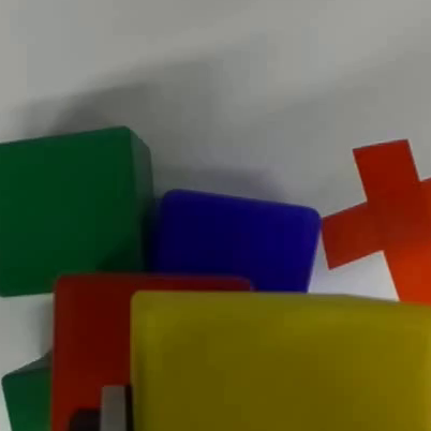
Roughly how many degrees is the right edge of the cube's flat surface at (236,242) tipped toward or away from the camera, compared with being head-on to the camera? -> 0 deg
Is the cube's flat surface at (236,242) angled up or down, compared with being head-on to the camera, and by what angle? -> 1 deg up
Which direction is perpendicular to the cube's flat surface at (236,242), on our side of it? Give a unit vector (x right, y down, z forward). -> [-0.03, -0.06, -1.00]
